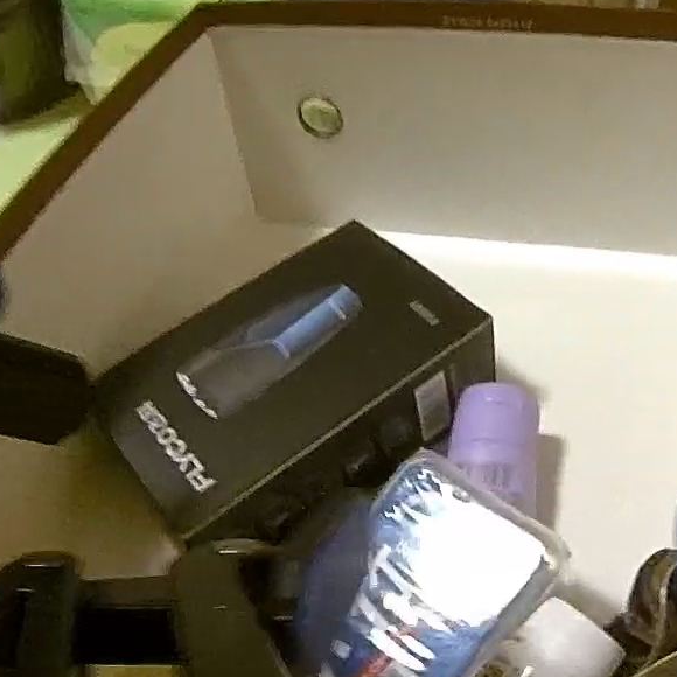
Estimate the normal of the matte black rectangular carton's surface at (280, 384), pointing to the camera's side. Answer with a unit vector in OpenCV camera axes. x=-0.17, y=-0.67, z=-0.72
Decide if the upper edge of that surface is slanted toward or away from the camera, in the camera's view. away
